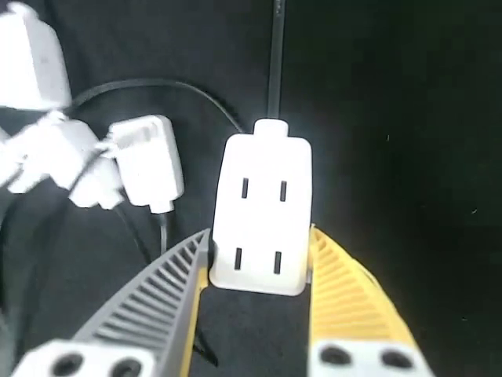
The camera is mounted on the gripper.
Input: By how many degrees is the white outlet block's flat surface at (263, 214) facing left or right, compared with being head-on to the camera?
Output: 1° right.
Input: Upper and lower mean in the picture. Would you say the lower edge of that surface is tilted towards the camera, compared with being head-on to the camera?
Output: Yes.
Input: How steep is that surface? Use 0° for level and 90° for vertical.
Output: 23°.
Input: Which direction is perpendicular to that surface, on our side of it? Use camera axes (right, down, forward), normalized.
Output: (-0.01, -0.22, -0.97)
